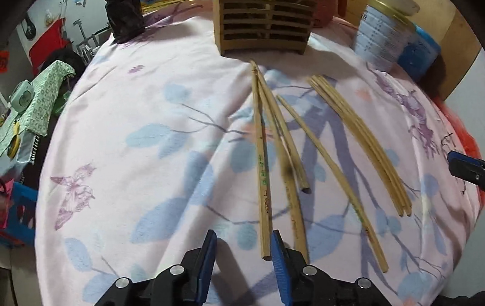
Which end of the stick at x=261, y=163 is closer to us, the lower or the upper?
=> Lower.
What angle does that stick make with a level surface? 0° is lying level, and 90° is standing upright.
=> 0°.
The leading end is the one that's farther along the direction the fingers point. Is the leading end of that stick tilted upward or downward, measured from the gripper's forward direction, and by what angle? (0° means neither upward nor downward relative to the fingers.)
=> 53° up.
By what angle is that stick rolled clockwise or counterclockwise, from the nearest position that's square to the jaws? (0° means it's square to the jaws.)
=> 2° CCW.
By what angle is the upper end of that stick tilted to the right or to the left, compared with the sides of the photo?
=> 4° left.
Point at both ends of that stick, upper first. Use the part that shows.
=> x=252, y=67 and x=267, y=260
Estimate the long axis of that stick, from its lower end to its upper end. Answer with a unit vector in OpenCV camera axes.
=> (-0.02, -0.84, 0.54)
